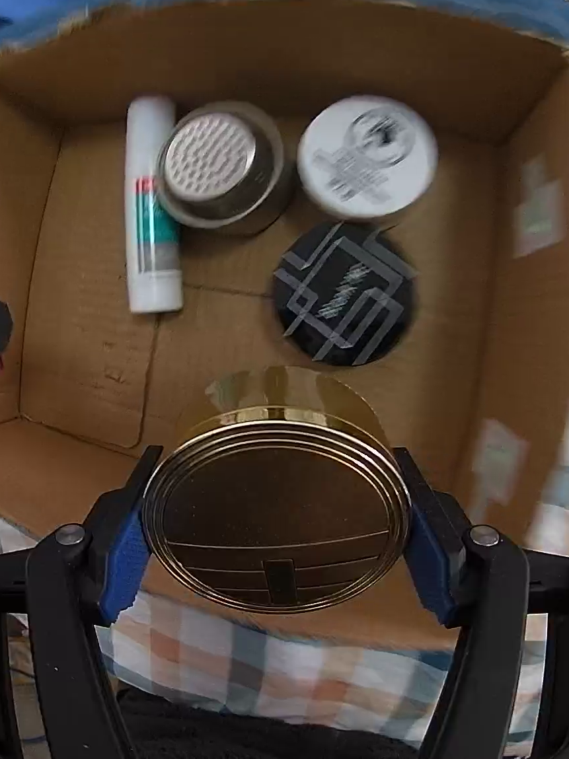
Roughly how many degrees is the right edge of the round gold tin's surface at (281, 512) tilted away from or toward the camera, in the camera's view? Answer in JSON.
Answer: {"direction": "toward", "degrees": 2}
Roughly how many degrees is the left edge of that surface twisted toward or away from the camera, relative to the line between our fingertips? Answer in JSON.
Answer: {"direction": "away", "degrees": 2}
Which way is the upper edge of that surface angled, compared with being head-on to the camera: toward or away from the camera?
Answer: Toward
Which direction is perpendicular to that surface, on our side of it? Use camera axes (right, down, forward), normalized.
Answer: [-0.02, 0.31, -0.95]
